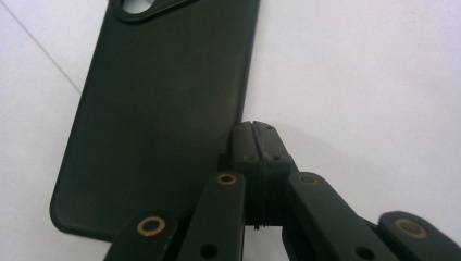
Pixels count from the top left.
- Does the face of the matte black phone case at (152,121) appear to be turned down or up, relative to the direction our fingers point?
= Up
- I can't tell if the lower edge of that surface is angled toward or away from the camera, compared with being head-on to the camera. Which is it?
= Toward
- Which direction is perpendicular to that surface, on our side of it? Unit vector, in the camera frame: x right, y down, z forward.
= (-0.06, -0.15, -0.99)
